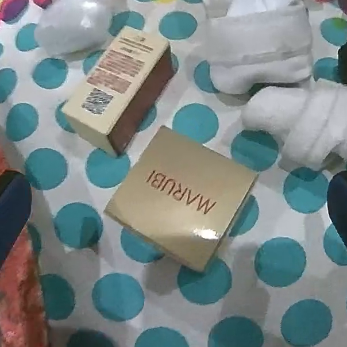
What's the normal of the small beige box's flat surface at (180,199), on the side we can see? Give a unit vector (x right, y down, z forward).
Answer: [-0.12, -0.30, -0.95]
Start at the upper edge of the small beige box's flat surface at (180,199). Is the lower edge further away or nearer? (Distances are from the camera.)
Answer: Nearer
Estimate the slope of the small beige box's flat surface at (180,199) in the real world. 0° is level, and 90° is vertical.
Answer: 1°
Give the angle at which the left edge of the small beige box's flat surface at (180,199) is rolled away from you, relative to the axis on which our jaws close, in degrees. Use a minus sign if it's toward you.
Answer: 7
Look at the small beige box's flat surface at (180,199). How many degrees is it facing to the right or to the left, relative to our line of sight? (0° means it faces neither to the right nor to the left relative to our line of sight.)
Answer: Left by 6°
